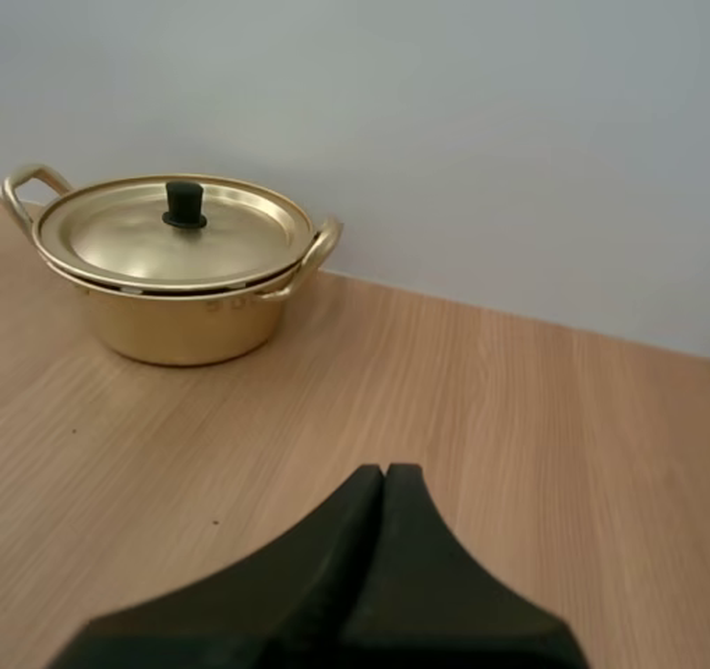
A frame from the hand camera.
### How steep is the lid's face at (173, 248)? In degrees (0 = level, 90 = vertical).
2 degrees

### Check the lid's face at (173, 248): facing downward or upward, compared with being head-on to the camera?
Up

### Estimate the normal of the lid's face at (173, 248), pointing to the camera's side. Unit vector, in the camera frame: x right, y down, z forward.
x=0.05, y=-0.80, z=-0.60

